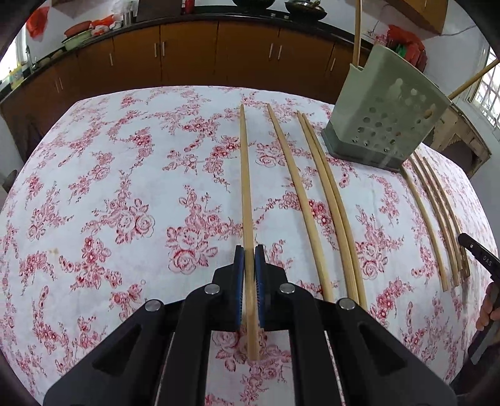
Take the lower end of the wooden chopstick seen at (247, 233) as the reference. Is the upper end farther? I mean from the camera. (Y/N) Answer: Y
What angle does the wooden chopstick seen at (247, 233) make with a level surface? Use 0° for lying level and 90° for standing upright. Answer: 0°.
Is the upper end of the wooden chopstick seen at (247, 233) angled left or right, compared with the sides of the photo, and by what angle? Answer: 3° left.
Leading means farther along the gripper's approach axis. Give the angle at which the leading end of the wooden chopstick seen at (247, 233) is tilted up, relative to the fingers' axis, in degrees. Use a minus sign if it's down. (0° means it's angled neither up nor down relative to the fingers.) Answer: 41
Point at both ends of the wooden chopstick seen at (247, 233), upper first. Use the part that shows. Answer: (242, 104) and (254, 360)
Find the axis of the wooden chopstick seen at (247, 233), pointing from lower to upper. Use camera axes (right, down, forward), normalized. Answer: x=-0.05, y=-0.83, z=0.55
